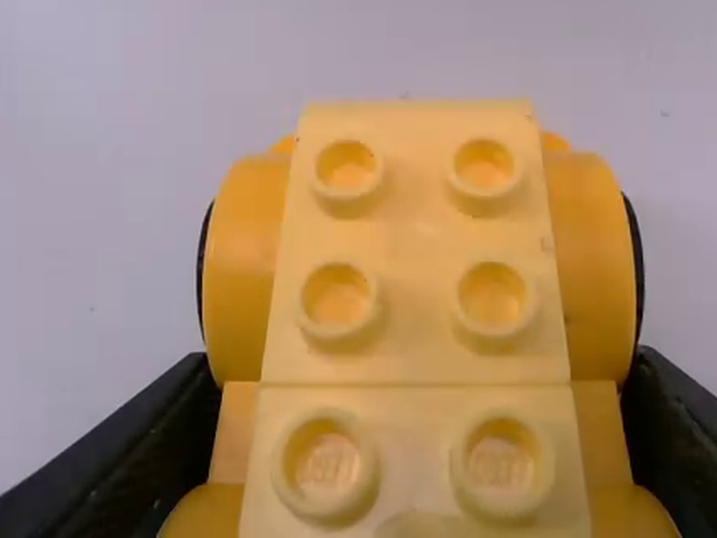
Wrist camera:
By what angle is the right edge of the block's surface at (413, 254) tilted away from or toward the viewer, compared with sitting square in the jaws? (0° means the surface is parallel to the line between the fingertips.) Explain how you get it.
Normal (right, down, forward): (-0.11, -0.41, -0.91)
Line between the fingertips: (1.00, 0.00, -0.10)
Result: 1 deg toward the viewer
